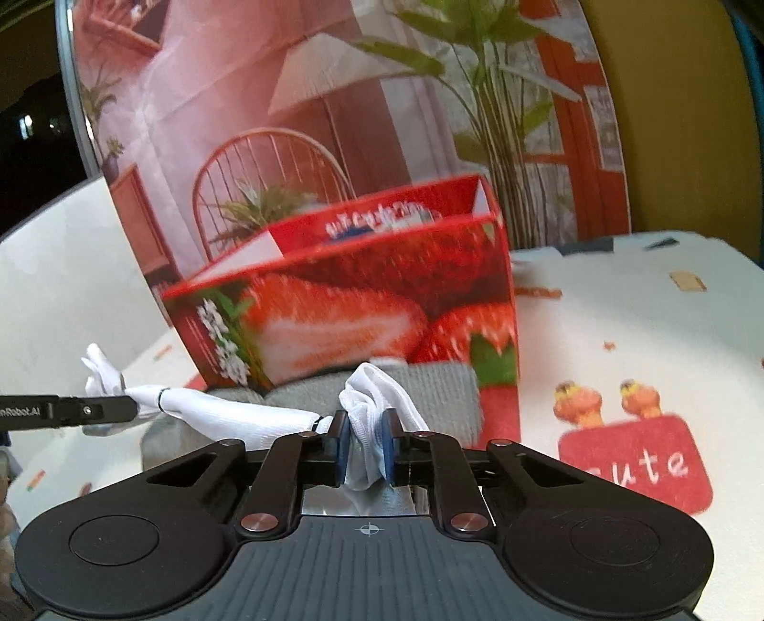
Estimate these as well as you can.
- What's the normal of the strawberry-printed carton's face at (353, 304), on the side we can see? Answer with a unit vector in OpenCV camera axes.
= x=-0.23, y=0.48, z=-0.85
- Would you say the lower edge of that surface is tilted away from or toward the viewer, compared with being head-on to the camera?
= away
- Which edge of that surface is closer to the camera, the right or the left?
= right
